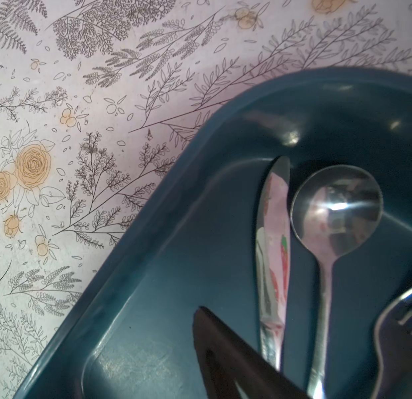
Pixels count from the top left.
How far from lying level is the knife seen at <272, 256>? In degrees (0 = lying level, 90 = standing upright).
3 deg.
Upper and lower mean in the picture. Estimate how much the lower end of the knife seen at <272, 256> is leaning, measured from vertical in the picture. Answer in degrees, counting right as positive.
-1
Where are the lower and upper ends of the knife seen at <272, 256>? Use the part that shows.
<269, 367> and <275, 157>
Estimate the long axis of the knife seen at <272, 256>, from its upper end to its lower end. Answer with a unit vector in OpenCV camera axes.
(-0.04, 1.00, -0.06)
